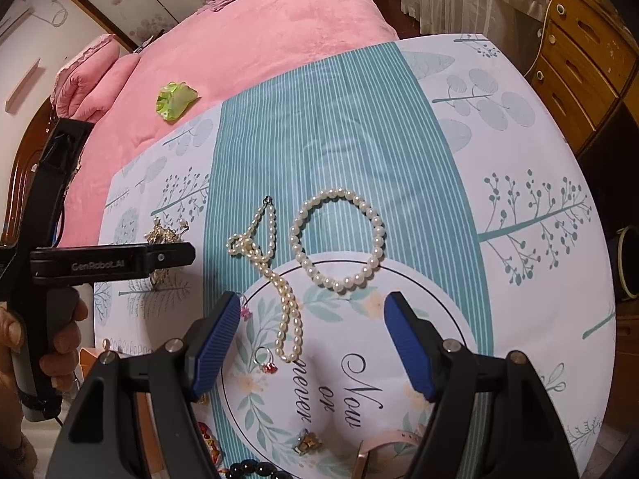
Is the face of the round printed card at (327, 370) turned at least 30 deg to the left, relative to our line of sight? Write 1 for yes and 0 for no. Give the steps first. Normal (right, down, forward): (-0.31, -0.25, -0.92)
Result: 0
